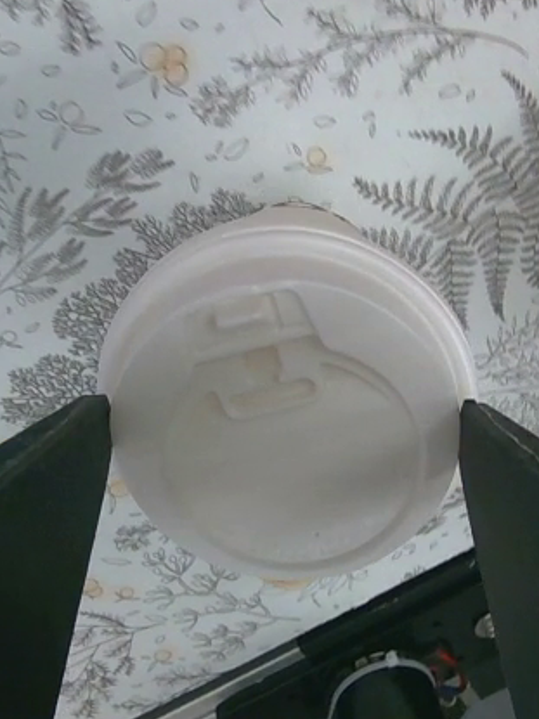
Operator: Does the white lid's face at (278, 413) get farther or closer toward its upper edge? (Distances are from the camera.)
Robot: closer
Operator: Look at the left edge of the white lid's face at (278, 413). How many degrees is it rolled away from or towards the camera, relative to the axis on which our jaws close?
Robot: towards the camera by 2 deg
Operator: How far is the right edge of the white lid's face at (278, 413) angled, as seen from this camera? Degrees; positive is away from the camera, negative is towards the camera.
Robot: 1
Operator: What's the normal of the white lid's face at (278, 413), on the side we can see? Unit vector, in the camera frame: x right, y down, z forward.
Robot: [0.01, 0.45, -0.89]
